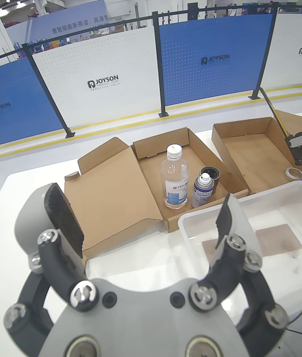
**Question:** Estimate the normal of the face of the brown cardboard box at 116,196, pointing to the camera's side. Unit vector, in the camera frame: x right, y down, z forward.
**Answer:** x=-0.34, y=-0.59, z=-0.73

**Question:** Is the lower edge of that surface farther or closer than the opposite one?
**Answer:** Closer

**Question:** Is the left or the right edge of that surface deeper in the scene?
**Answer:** The left edge

